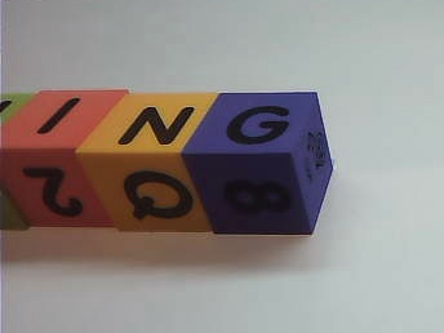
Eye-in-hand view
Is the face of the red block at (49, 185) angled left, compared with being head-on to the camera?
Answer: yes
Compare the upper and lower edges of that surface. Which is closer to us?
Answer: upper
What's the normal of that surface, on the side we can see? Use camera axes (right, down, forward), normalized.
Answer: [-0.30, 0.61, -0.73]
